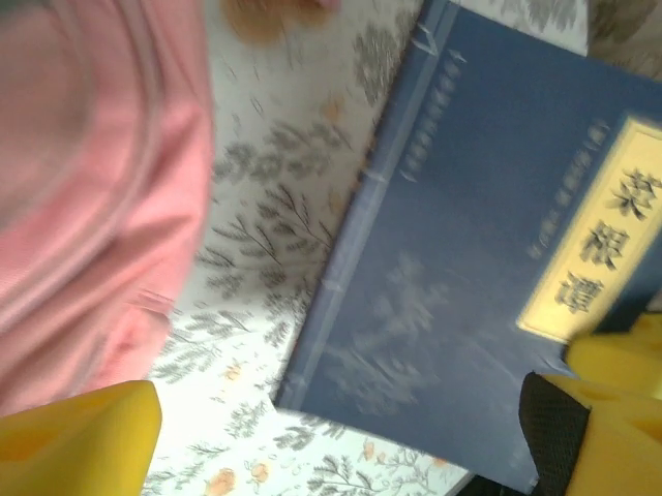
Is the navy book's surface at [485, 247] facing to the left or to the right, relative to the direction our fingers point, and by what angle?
3° to the left

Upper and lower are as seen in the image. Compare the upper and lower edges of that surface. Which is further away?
the lower edge

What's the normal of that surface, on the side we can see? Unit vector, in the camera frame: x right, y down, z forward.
[-0.07, 0.27, -0.96]

